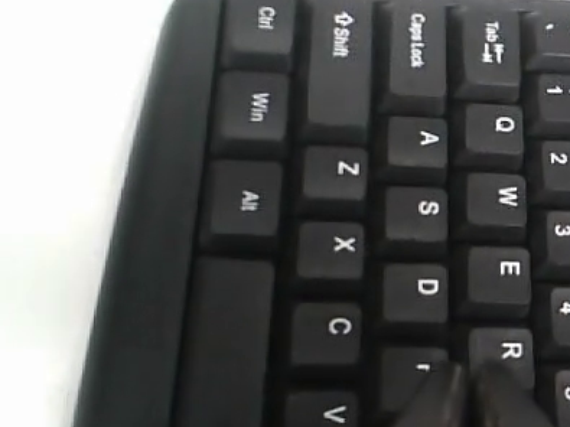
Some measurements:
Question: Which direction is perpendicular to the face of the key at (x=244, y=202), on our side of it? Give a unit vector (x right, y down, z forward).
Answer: (-0.17, -0.39, -0.91)

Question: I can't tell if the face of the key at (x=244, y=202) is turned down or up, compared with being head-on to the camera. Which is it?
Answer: Up

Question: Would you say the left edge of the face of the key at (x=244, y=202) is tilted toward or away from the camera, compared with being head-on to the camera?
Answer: Away

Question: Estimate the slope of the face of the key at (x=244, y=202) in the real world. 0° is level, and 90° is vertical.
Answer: 5 degrees

